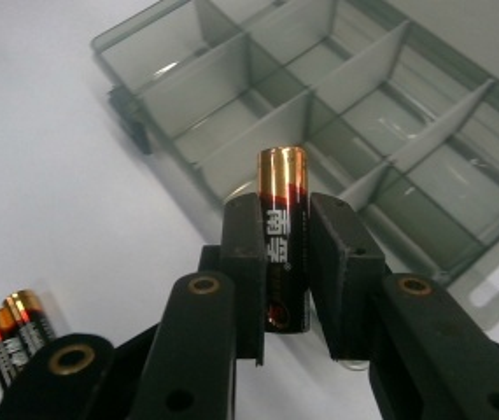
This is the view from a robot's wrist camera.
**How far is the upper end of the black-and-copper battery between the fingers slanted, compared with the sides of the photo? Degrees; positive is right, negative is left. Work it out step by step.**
Ends: upper (282, 147); lower (288, 331)
Result: -2

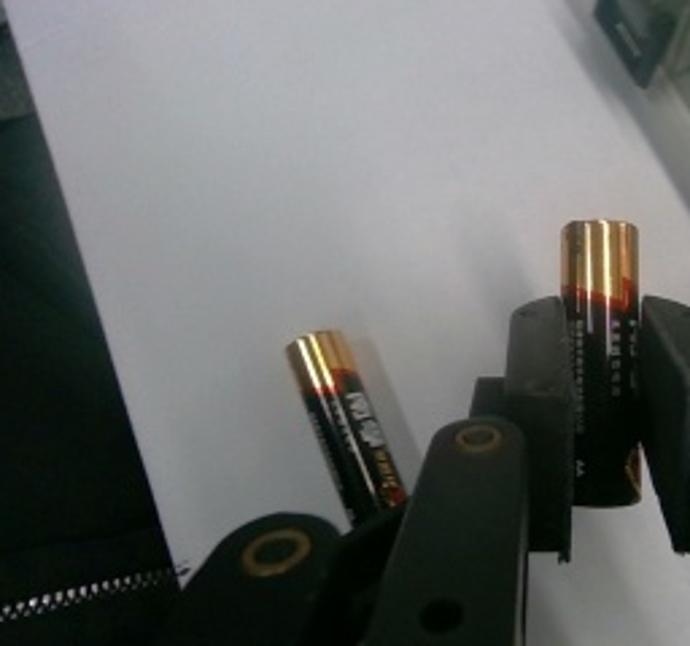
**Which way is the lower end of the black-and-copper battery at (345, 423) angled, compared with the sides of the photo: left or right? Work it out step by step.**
Ends: lower (381, 514); upper (310, 333)
Result: Right

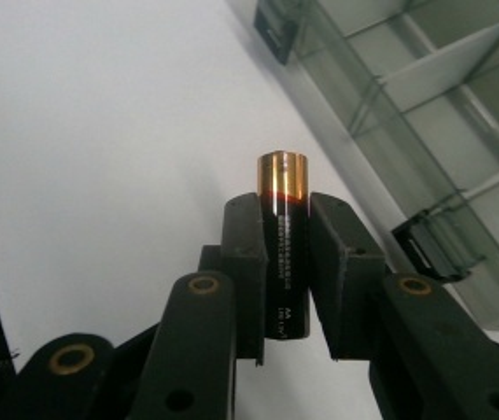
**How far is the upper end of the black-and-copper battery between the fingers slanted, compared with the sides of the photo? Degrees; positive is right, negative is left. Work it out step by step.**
Ends: upper (284, 151); lower (287, 338)
Result: -1

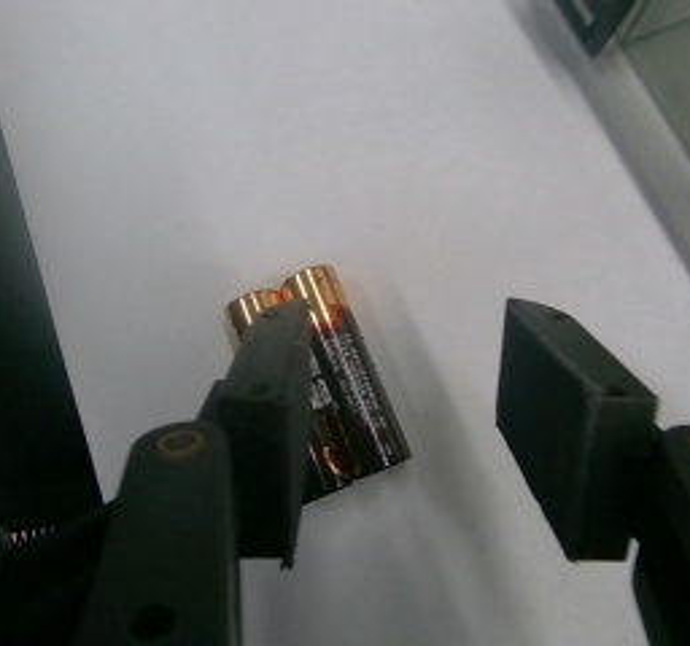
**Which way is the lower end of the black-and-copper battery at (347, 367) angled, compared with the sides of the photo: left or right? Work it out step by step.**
Ends: lower (383, 469); upper (311, 267)
Result: Right

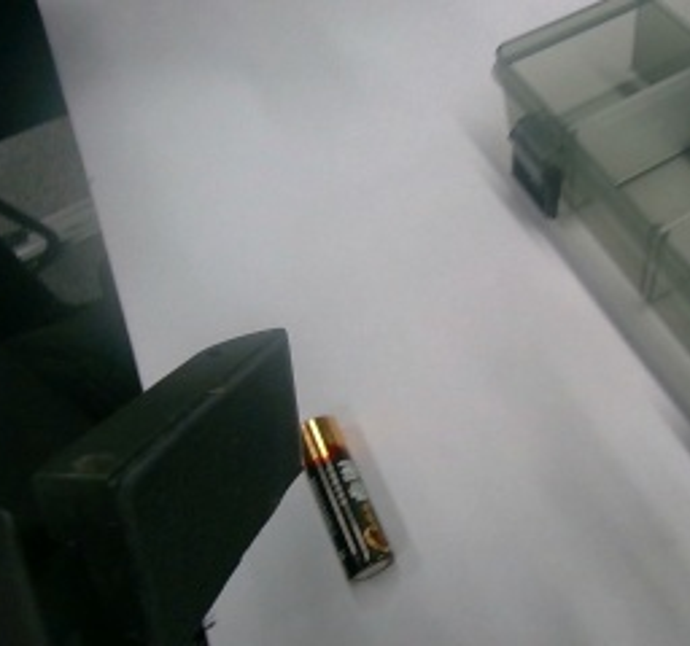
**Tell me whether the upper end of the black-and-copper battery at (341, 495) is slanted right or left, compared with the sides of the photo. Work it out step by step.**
Ends: upper (312, 418); lower (373, 574)
Result: Left

